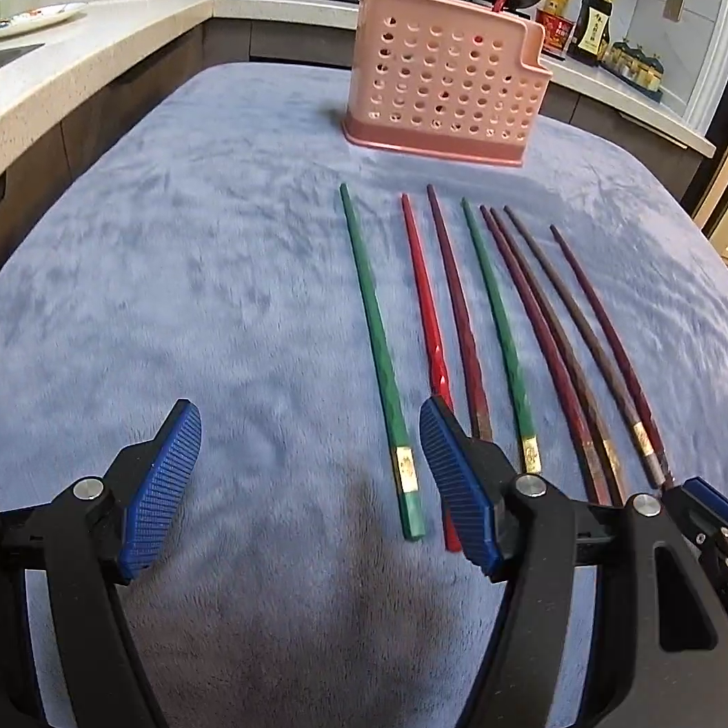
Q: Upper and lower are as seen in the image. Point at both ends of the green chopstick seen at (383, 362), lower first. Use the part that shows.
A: (415, 540) and (343, 184)
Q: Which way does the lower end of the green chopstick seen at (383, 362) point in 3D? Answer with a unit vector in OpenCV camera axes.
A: (0.14, 0.82, -0.56)
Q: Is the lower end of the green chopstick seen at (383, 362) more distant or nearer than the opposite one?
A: Nearer
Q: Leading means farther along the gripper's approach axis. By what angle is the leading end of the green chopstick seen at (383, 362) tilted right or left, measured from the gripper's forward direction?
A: 4° left
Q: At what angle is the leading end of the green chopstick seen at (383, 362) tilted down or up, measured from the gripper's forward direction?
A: 30° up
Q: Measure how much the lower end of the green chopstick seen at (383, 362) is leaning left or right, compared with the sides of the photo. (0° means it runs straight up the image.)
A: 11° right
